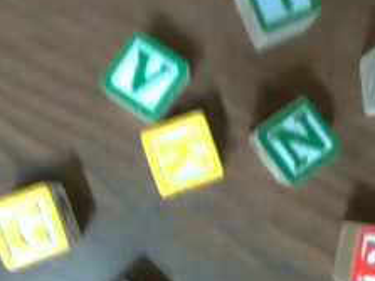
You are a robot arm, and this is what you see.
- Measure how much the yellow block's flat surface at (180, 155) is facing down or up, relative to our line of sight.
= 0 degrees.
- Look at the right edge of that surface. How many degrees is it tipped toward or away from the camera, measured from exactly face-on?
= 0 degrees.
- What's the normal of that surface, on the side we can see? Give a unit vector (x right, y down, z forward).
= (0.02, -0.03, -1.00)
